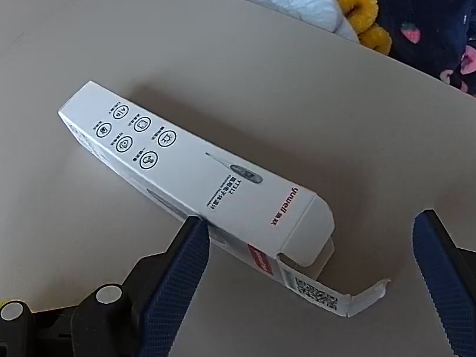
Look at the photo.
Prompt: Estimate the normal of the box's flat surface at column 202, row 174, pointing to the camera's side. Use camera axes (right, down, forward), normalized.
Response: [-0.23, -0.52, -0.82]

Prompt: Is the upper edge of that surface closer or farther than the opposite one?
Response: Farther.

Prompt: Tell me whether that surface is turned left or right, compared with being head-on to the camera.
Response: Left.

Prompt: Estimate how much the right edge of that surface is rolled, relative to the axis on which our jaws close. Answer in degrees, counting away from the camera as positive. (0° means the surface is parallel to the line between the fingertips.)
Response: -4

